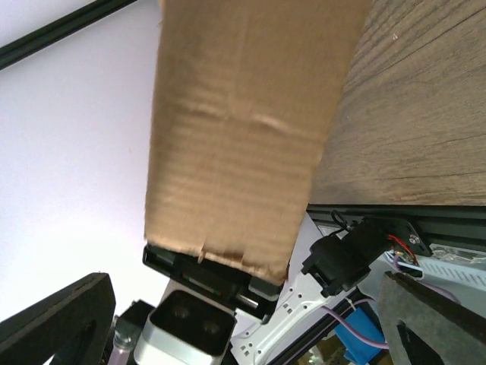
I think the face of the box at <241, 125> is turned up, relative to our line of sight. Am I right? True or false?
False.
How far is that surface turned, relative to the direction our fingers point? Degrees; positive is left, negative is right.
3
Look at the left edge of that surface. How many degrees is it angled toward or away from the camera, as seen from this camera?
Away by 4 degrees.
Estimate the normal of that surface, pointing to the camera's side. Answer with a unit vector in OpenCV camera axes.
[-0.06, 0.33, -0.94]
